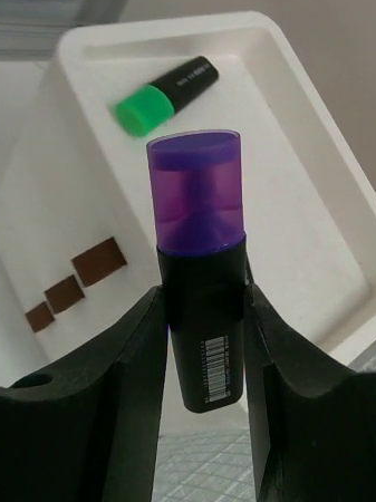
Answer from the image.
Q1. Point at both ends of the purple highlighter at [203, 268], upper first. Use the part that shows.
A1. [191, 131] and [216, 410]

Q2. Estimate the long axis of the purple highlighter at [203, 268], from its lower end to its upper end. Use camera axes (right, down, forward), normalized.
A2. [-0.09, -0.87, -0.49]

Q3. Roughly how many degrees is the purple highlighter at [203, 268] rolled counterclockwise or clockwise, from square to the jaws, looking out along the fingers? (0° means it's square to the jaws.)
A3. 2 degrees counterclockwise

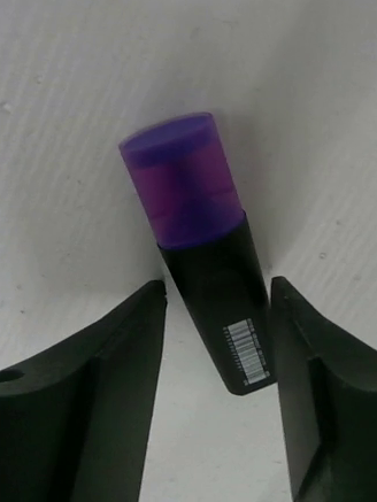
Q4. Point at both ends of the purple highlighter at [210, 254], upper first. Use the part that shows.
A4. [166, 121] and [256, 390]

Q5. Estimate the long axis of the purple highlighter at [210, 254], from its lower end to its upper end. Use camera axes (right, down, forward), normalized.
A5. [-0.29, -0.82, -0.50]

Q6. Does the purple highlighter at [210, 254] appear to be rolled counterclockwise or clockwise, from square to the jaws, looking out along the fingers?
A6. counterclockwise

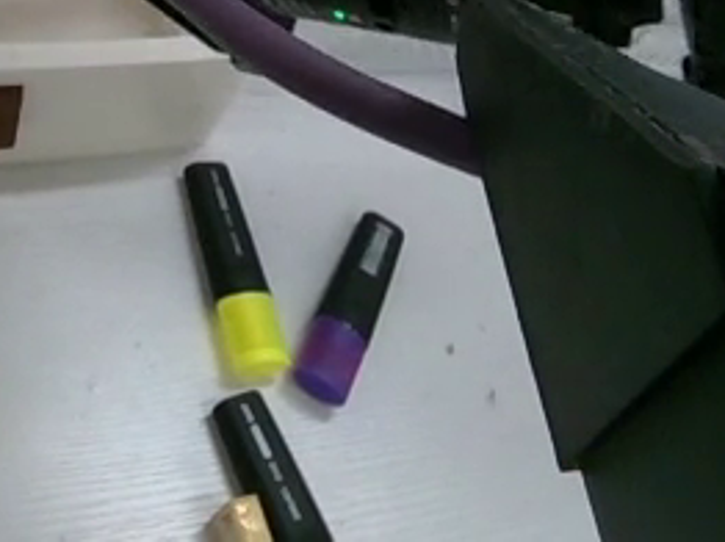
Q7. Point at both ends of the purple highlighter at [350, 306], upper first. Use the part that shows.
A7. [385, 219] and [314, 396]

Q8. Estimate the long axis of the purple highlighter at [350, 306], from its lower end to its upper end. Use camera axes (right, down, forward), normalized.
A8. [0.31, -0.70, 0.64]

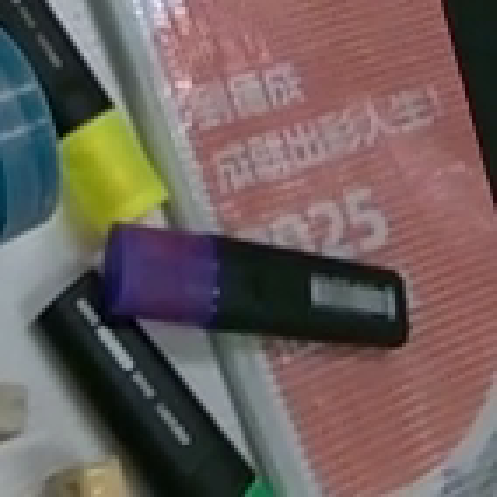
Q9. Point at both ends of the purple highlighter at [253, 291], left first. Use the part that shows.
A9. [104, 268] and [408, 314]

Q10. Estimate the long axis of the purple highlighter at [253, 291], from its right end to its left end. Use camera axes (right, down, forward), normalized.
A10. [-0.85, -0.11, -0.52]

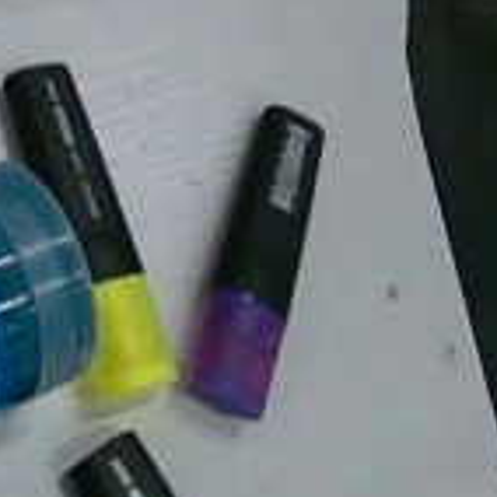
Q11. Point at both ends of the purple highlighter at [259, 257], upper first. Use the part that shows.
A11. [295, 111] and [221, 411]

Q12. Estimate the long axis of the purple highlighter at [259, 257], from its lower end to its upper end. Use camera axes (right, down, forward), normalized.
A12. [0.24, -0.86, 0.45]

